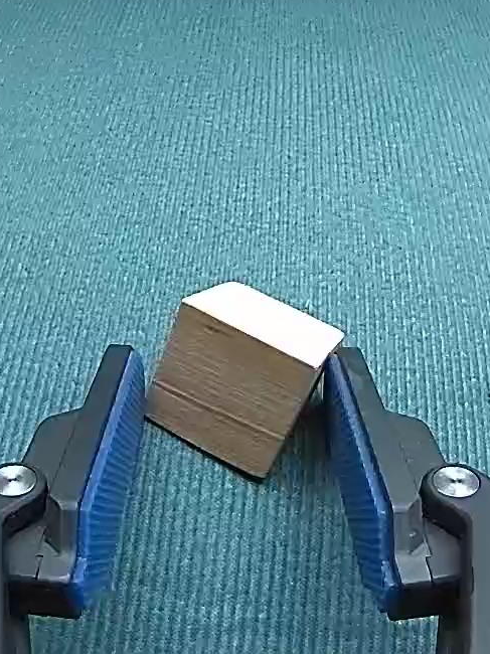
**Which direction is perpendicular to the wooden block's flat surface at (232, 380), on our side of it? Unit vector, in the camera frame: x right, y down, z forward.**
[-0.36, 0.20, -0.91]

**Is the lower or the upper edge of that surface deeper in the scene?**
The lower edge

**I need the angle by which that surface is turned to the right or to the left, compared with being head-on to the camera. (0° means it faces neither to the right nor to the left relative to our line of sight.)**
23° to the left

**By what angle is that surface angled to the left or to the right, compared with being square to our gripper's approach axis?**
24° to the left

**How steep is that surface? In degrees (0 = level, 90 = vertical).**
46°

